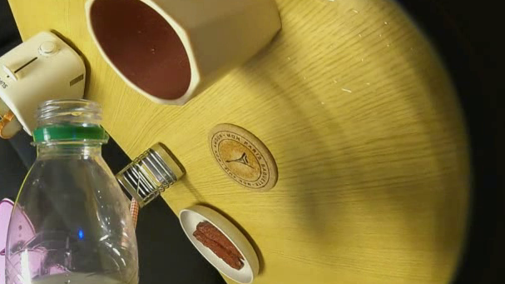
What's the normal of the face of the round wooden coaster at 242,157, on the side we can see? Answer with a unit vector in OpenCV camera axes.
(-0.58, 0.53, -0.61)

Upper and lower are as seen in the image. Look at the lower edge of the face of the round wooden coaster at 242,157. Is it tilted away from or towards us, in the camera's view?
Away

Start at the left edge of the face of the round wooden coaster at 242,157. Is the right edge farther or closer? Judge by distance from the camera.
Closer

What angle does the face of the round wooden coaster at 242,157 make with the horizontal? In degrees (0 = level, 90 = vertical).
2°

